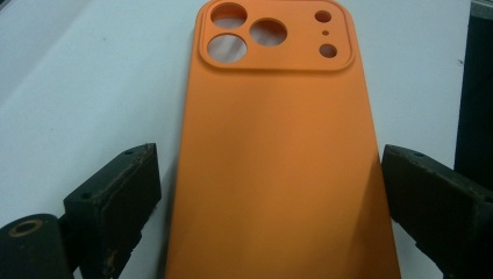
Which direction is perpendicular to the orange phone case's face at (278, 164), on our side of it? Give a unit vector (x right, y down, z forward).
(0.00, -0.34, -0.94)
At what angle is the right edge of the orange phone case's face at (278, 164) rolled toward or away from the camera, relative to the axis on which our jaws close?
0°
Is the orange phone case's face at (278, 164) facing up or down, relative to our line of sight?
up
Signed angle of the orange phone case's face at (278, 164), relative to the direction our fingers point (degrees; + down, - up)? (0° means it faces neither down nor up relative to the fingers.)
-37
